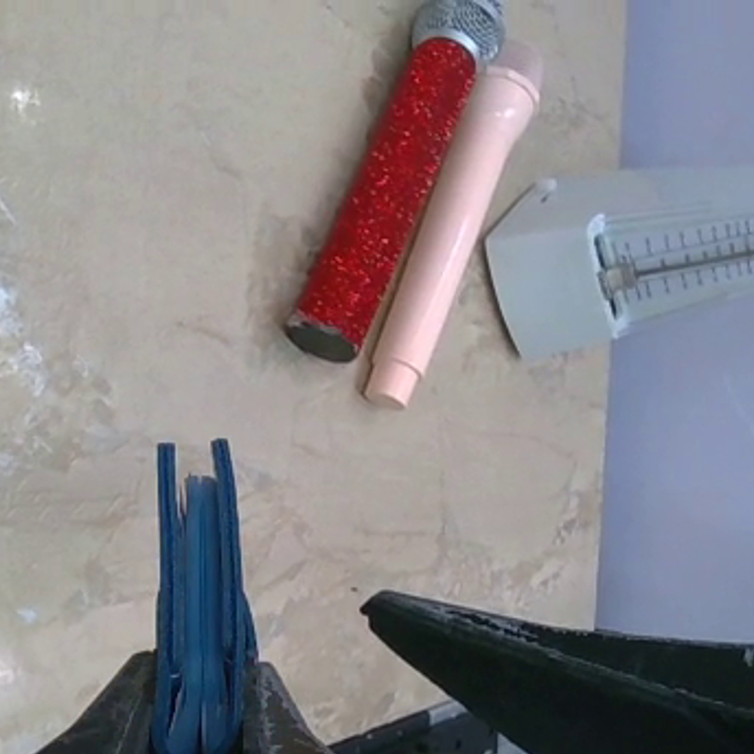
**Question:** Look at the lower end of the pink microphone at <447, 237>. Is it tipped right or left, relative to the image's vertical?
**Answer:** left

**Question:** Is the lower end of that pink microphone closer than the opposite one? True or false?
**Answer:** true

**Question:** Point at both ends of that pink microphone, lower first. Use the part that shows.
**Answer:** <383, 406> and <521, 43>

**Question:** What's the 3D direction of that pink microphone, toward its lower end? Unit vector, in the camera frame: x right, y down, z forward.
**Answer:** [-0.34, 0.89, -0.30]

